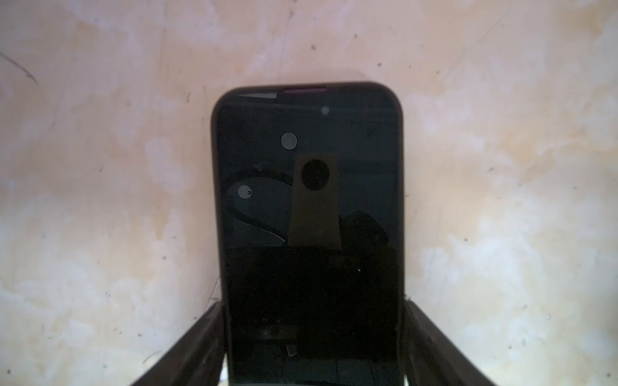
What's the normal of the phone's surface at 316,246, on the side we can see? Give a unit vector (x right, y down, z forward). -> x=-0.01, y=0.05, z=-1.00
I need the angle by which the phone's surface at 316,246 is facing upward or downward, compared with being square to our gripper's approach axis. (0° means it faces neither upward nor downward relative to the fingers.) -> upward by 24°
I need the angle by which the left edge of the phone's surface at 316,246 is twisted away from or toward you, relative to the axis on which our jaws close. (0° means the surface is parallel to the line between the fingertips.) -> 0°
